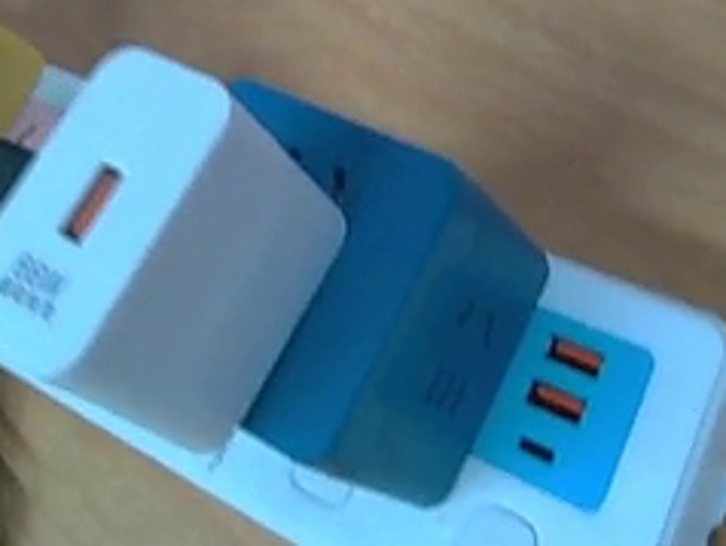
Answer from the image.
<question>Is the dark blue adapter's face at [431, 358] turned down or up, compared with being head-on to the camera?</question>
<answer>Down</answer>
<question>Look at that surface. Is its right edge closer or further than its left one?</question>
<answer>Further</answer>
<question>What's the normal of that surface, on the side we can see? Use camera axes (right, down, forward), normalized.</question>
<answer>x=0.80, y=0.33, z=-0.50</answer>
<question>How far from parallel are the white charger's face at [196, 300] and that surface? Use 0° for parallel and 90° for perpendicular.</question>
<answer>3 degrees</answer>
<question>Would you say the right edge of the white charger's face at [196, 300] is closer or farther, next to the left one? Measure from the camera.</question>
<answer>Farther</answer>
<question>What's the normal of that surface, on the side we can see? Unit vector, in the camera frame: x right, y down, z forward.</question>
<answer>x=0.77, y=0.38, z=-0.51</answer>
